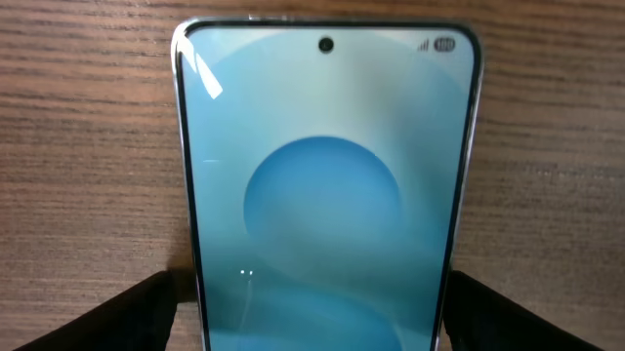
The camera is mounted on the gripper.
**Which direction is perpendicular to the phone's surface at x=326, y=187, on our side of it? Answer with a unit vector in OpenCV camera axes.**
[0.00, 0.27, -0.96]

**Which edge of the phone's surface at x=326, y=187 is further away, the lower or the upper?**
Lower.

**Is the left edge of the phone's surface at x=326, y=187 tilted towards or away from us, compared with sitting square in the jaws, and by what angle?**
0 degrees.

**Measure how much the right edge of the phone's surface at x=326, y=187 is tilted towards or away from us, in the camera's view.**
Away by 2 degrees.

